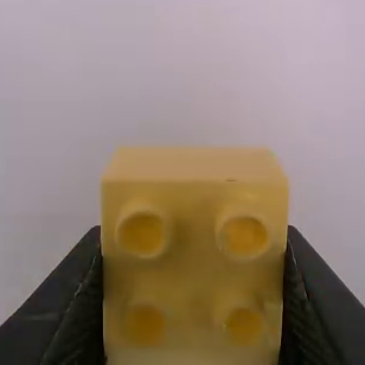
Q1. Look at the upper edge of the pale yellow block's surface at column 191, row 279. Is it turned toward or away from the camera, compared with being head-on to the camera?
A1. Toward the camera.

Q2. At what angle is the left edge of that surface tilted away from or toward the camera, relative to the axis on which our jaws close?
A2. Away from the camera by 2 deg.

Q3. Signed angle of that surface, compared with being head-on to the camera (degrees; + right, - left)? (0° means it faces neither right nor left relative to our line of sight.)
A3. -1

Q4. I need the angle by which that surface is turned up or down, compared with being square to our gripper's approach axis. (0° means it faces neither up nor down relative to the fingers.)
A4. Up by 22 deg.

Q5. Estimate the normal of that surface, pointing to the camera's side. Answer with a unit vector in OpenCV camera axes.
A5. x=-0.03, y=0.27, z=-0.96

